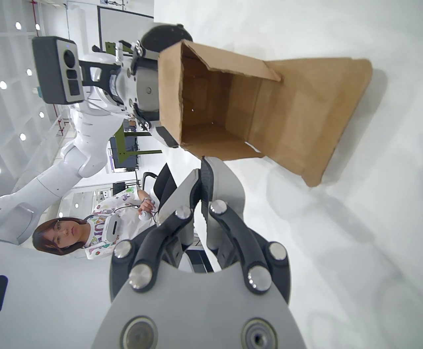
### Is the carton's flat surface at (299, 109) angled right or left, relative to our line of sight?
left

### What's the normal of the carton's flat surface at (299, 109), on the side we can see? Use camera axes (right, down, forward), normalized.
[-0.86, 0.17, -0.48]

